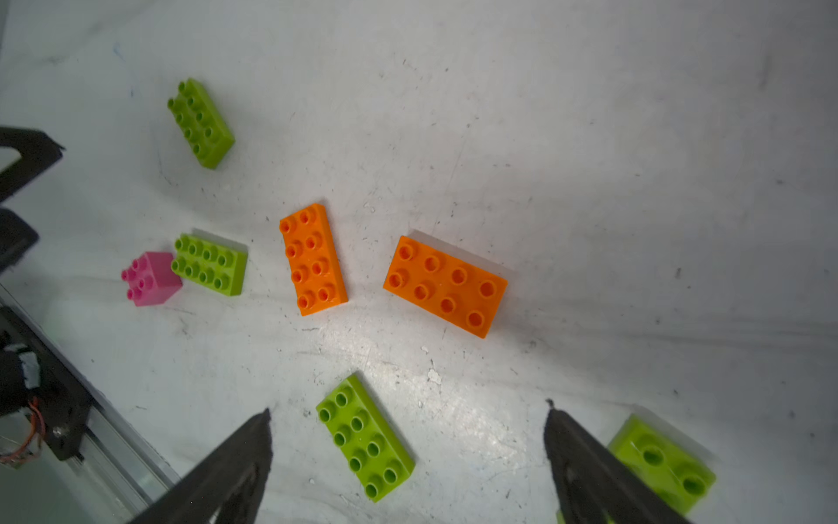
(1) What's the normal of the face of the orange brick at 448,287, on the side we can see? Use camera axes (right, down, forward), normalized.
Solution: x=-0.30, y=-0.07, z=-0.95
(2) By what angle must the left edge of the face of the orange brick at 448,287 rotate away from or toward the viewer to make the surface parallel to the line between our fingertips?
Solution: Turn it toward the viewer by 19 deg
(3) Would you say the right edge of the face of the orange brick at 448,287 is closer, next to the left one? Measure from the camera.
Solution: Yes
